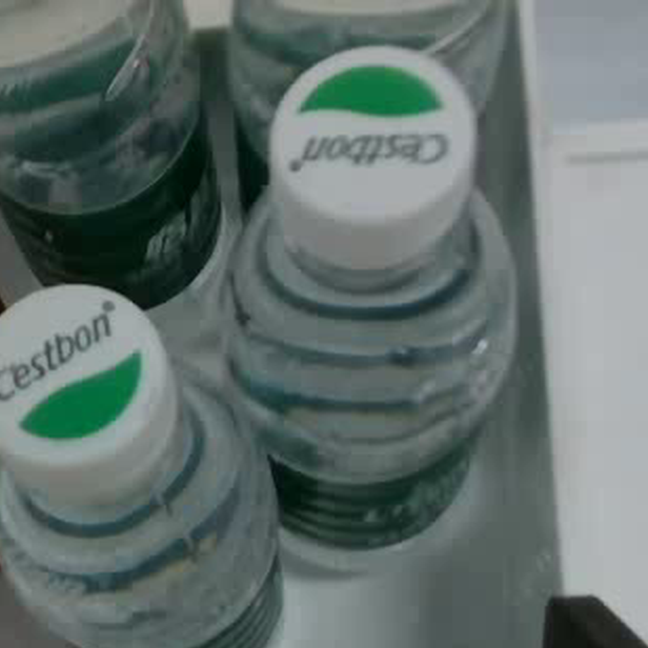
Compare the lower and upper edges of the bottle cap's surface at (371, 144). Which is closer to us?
the lower edge

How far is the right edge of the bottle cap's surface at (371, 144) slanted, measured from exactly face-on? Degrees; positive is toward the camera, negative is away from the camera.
-1

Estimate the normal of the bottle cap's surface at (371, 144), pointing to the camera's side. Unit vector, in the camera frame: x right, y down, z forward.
x=0.00, y=-0.35, z=-0.94

